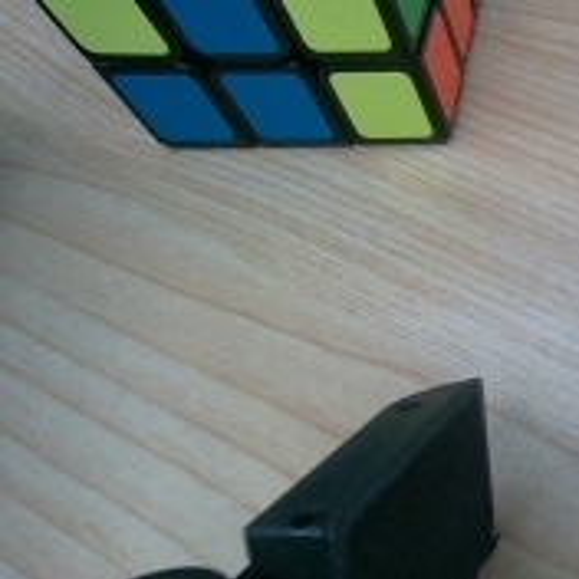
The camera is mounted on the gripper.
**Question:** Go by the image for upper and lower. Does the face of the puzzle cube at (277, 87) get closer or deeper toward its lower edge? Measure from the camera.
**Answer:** Deeper

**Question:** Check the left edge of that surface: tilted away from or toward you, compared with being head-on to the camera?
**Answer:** Away

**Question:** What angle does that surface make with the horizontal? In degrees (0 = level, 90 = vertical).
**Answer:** 90°

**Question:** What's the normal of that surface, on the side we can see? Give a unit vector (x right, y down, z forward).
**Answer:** [-0.25, 0.82, -0.52]

